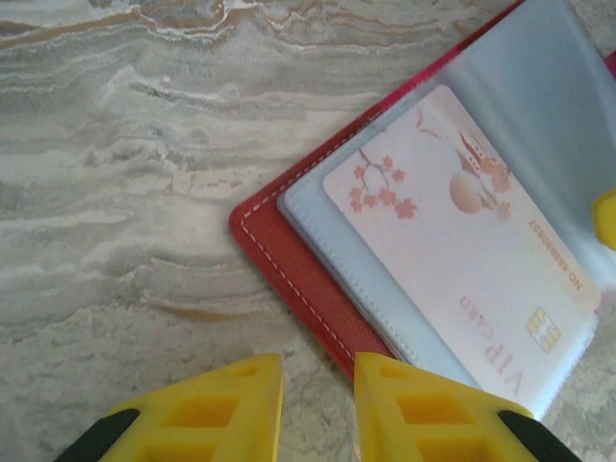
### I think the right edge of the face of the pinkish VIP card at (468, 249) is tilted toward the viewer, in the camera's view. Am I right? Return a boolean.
false

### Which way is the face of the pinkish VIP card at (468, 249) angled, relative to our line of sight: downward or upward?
upward

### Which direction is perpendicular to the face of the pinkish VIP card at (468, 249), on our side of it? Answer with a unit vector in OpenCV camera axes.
x=0.32, y=-0.20, z=-0.93

